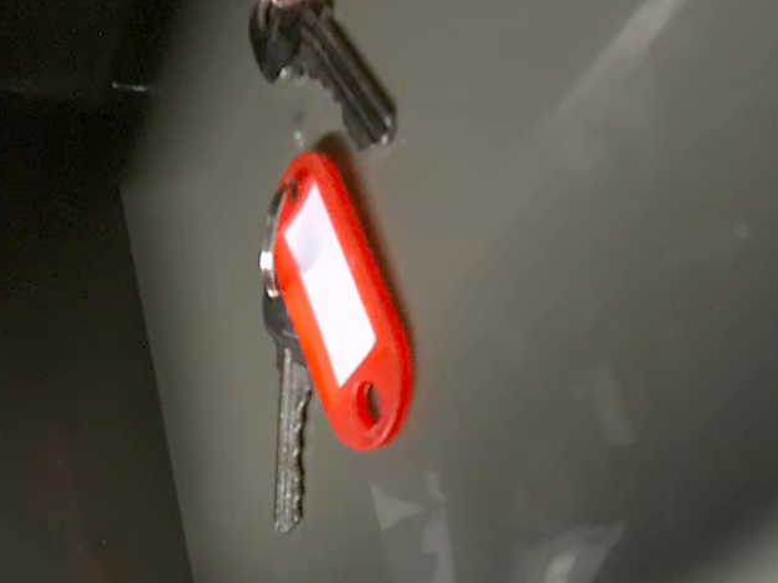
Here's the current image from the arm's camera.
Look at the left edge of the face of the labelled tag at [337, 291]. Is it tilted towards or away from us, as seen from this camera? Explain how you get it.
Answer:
Normal (right, down, forward): (-0.73, 0.13, -0.67)
Result: Away from us.
